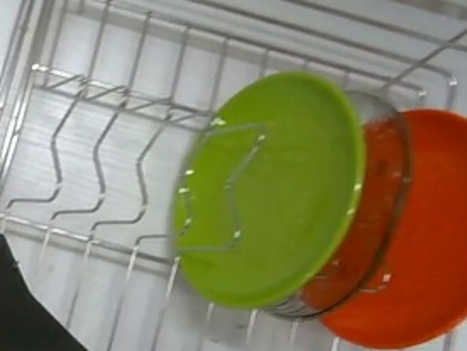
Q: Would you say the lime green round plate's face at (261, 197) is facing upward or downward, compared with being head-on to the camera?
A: Up
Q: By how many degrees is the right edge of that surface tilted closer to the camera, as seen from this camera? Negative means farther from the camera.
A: 43
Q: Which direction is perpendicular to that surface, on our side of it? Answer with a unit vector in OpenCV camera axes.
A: x=-0.67, y=-0.33, z=-0.66
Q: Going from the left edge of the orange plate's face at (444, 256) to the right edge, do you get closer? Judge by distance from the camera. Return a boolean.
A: True
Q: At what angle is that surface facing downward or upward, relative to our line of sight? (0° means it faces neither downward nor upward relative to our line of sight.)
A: 22 degrees up
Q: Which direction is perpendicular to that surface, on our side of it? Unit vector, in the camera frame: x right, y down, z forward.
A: x=-0.72, y=-0.38, z=-0.59
